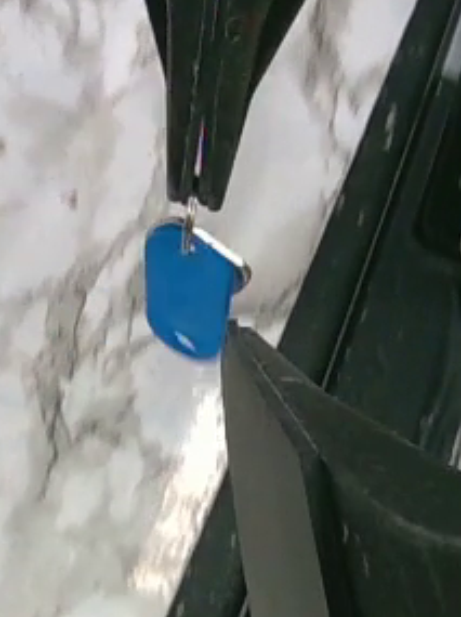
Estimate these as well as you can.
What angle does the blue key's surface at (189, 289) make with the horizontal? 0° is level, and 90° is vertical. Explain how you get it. Normal (right, down, forward): [-0.22, 0.63, -0.74]
Up: [0.34, -0.35, -0.87]
Result: 69 degrees
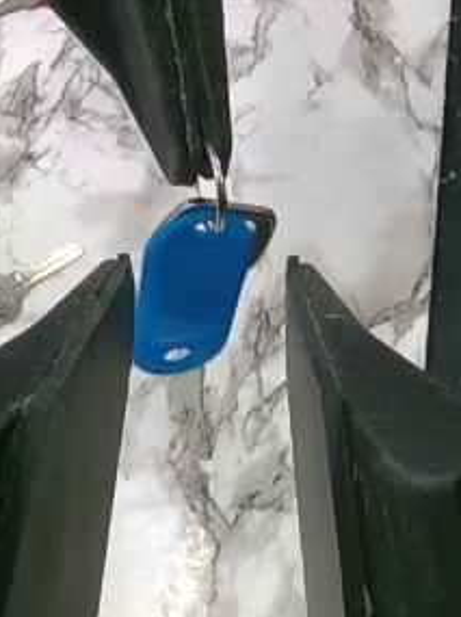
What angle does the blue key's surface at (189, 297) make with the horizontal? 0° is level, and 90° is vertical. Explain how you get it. Normal (right, down, forward): [0.07, 0.61, -0.79]
Up: [-0.09, -0.51, -0.85]
Result: 69 degrees
